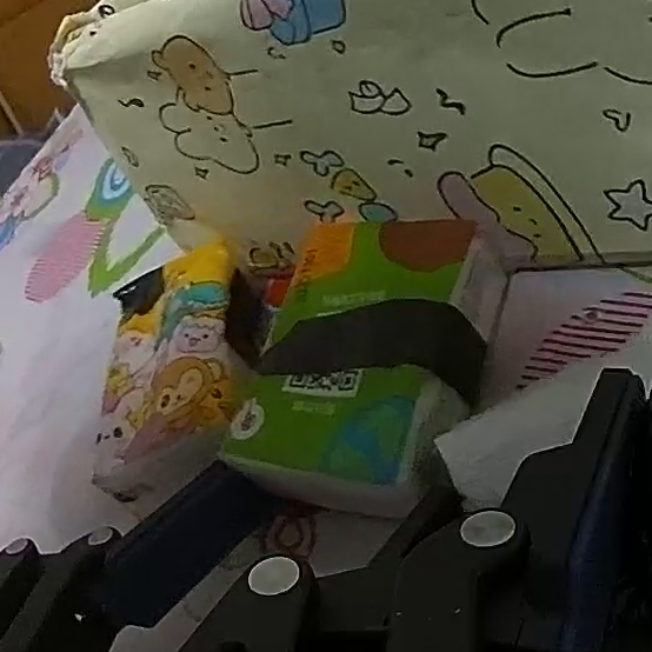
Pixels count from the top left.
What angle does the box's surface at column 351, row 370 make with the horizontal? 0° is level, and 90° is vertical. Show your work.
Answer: Normal (right, down, forward): x=-0.49, y=-0.56, z=-0.67
Up: x=-0.49, y=-0.61, z=-0.63
Result: 4°.
